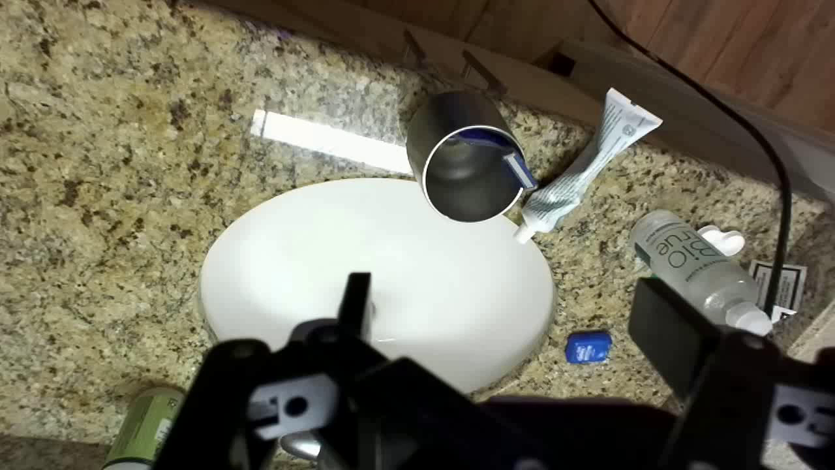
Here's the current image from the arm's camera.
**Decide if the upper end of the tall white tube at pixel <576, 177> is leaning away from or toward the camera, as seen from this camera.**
toward

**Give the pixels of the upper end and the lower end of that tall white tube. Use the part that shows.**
<642, 105> and <517, 240>

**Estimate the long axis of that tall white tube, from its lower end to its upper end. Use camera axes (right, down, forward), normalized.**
x=0.52, y=-0.68, z=-0.52

